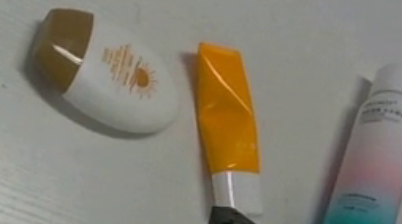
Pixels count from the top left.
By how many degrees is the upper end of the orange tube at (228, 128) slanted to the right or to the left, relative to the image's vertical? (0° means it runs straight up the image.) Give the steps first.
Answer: Ends: upper (215, 41); lower (242, 215)
Result: 9 deg to the left
